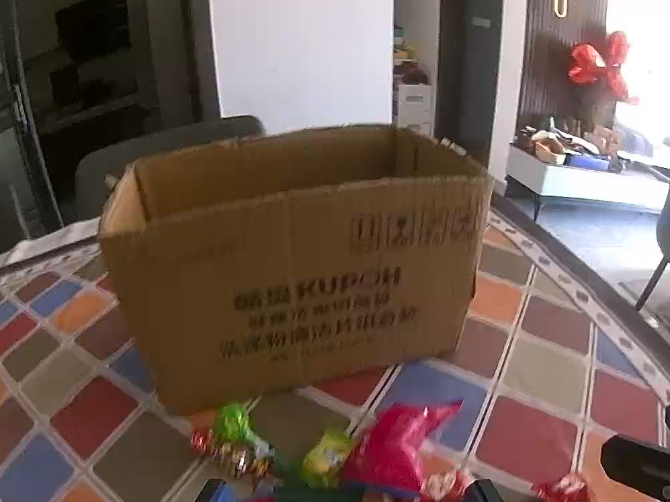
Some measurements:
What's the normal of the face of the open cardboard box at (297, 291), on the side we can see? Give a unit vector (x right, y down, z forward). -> (0.27, 0.49, -0.83)
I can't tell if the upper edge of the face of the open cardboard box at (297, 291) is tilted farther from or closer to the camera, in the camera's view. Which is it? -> closer to the camera
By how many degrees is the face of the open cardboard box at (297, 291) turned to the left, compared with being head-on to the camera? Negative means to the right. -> -14
